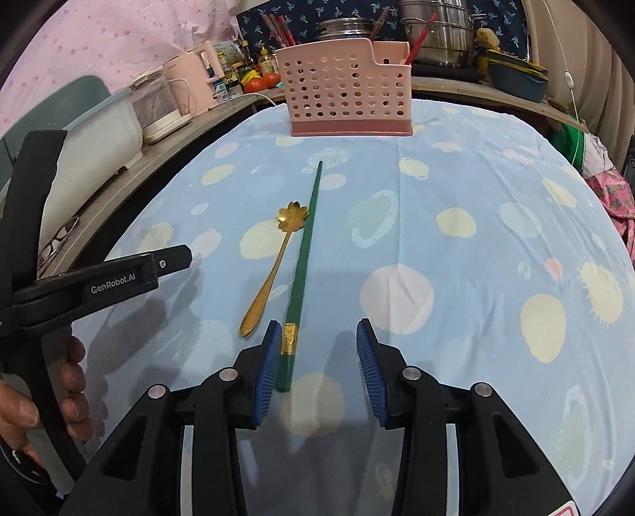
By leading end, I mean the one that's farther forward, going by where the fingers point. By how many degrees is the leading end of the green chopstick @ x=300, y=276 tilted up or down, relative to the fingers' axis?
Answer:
35 degrees up
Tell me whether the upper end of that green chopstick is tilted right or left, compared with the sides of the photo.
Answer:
right
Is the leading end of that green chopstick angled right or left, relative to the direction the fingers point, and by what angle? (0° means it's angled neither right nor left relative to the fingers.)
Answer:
6 degrees right
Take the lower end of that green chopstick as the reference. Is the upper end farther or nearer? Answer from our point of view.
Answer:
farther
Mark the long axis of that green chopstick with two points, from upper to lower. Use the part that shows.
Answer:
x=321, y=161 and x=282, y=392
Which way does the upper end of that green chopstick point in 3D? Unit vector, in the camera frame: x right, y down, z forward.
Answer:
(0.09, -0.74, 0.67)
